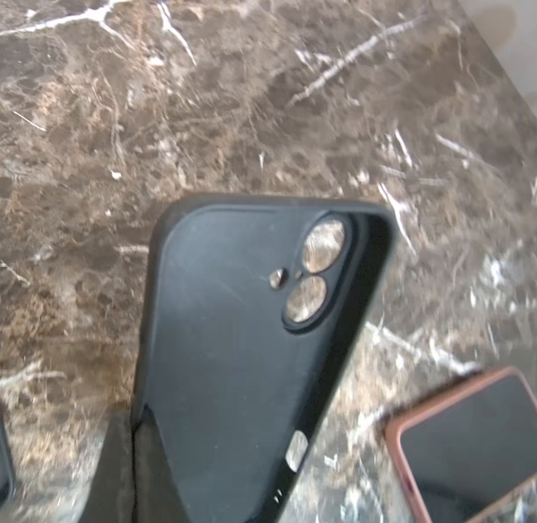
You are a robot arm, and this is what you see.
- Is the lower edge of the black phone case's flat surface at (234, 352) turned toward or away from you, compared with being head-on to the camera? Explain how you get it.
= Normal (right, down, forward): [0.61, 0.37, -0.70]
Result: Away.
